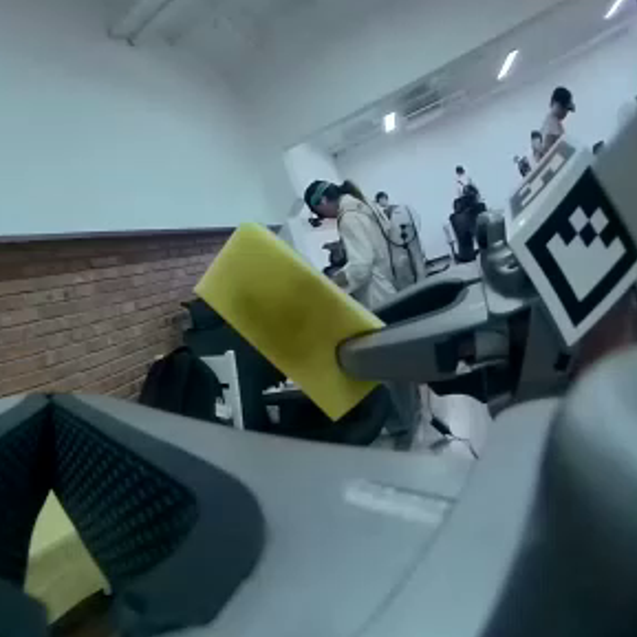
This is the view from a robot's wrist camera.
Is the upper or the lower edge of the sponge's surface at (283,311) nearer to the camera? Upper
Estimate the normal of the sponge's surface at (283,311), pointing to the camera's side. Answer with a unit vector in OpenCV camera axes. x=-0.04, y=0.26, z=-0.96
